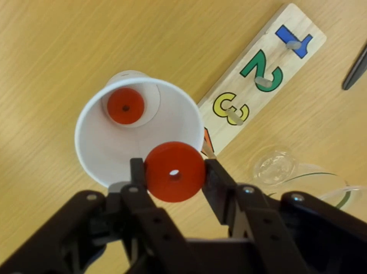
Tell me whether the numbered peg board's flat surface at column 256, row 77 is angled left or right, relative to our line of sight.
right
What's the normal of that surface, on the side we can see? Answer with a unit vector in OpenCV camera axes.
x=0.24, y=0.40, z=-0.89
